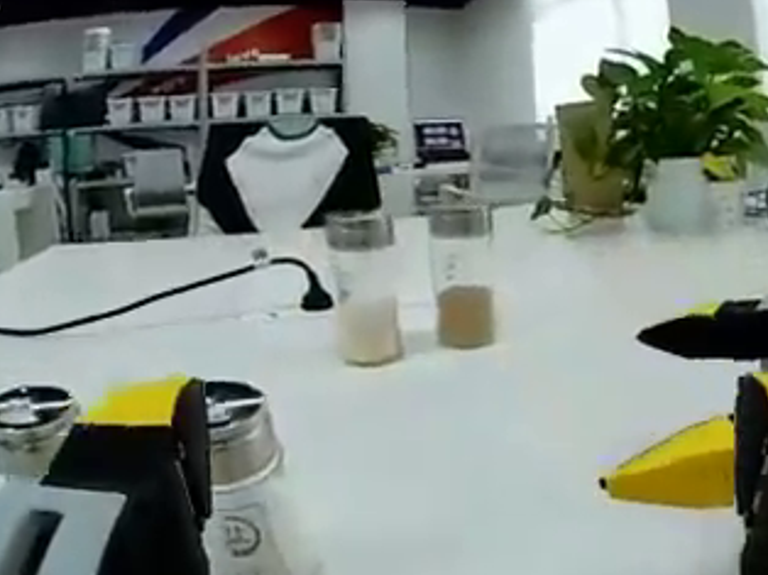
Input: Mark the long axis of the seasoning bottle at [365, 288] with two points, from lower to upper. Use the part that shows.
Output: [370, 365] and [362, 212]
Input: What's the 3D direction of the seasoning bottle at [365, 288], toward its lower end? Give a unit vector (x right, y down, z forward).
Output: x=0.04, y=0.96, z=0.27
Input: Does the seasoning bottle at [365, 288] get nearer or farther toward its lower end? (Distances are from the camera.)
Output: farther
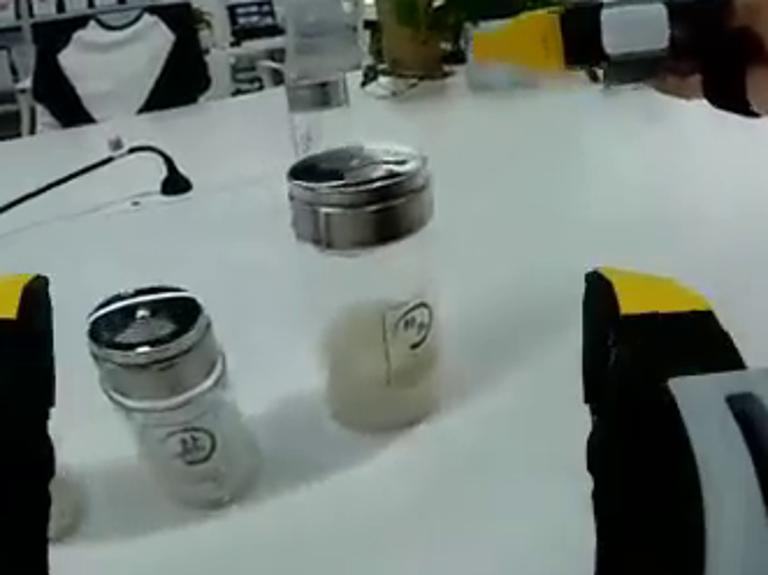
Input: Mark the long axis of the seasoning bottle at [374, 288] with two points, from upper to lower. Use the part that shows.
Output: [359, 143] and [387, 430]
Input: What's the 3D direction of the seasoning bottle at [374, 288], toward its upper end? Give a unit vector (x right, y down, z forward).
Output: x=-0.08, y=-0.86, z=-0.50
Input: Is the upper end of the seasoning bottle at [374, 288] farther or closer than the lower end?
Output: closer
